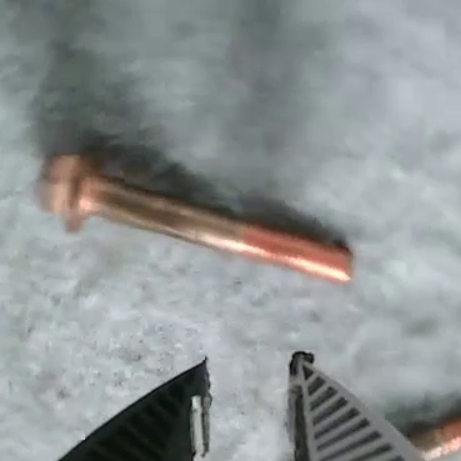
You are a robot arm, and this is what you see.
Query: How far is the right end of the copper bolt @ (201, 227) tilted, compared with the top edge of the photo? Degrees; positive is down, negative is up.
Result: 16
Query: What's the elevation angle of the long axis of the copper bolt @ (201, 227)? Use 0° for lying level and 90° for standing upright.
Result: 1°
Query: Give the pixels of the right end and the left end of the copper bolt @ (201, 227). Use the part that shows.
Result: (352, 270) and (42, 181)
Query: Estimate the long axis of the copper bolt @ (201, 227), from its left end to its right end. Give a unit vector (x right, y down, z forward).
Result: x=0.96, y=0.27, z=0.02
